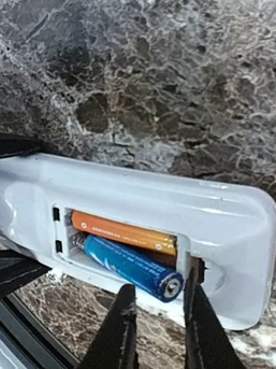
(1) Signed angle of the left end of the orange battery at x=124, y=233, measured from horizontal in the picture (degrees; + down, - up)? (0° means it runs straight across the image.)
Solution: -15
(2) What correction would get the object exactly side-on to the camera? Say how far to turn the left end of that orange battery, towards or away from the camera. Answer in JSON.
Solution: {"turn": "towards", "degrees": 32}
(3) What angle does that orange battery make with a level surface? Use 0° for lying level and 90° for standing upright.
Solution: 0°
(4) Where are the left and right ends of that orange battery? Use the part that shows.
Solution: x=71, y=218 and x=178, y=247
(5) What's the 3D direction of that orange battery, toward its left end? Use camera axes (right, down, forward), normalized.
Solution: x=-0.84, y=-0.15, z=0.52
